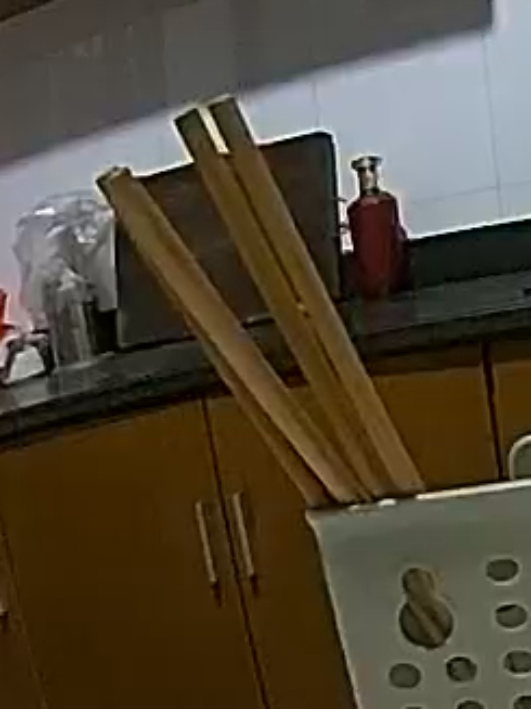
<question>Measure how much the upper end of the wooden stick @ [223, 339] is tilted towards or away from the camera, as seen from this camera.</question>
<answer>13° towards</answer>
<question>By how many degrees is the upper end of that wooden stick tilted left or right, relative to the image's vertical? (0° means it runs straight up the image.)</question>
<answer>34° left</answer>
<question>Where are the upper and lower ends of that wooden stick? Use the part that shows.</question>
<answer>[111, 168] and [341, 510]</answer>
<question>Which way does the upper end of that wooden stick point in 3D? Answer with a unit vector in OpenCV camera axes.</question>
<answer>(-0.55, -0.79, -0.25)</answer>
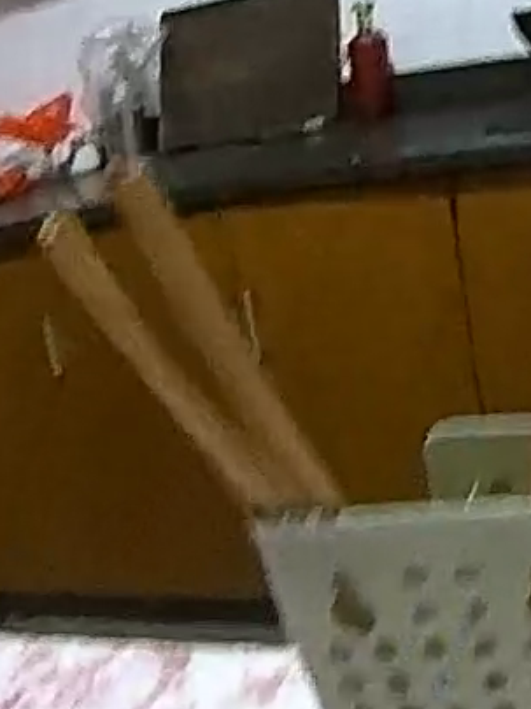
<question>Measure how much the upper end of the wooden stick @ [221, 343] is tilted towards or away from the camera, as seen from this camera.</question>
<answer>23° towards</answer>
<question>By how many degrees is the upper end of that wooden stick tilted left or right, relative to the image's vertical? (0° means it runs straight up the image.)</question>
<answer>30° left</answer>
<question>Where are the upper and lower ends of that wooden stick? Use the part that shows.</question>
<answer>[126, 168] and [328, 514]</answer>
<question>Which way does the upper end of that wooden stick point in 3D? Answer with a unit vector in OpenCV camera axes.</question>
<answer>(-0.48, -0.78, -0.40)</answer>
